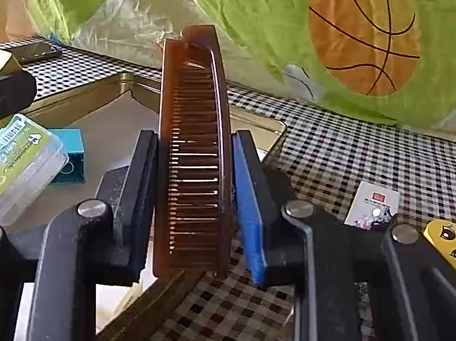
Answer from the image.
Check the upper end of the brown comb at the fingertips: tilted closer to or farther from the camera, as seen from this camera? farther from the camera
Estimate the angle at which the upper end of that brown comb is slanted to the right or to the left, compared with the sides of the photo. to the left by 1°
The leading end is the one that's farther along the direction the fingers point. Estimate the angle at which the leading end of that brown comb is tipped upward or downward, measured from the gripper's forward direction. upward by 39°
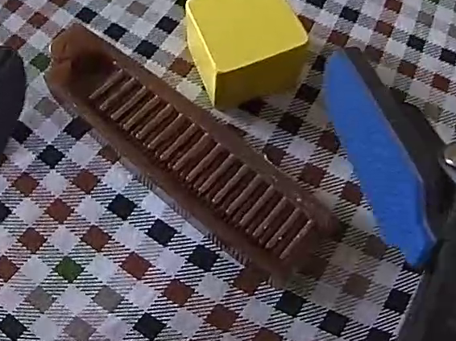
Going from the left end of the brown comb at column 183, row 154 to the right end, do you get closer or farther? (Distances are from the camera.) closer
